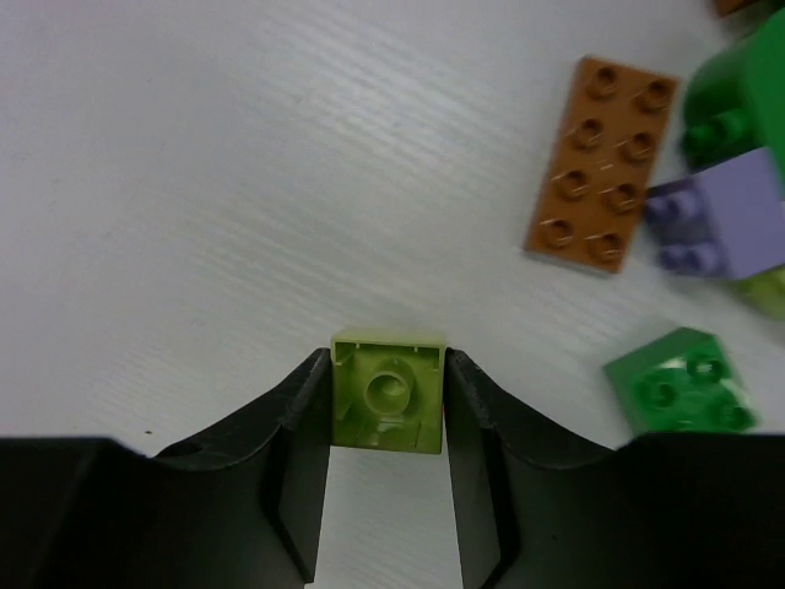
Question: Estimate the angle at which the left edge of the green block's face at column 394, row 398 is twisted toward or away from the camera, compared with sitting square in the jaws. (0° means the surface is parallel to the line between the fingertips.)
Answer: 1° away

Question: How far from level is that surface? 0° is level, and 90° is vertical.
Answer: 8°

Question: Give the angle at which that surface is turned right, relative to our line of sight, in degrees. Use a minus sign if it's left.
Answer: -2

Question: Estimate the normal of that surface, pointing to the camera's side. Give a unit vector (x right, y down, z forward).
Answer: x=-0.03, y=-0.05, z=-1.00

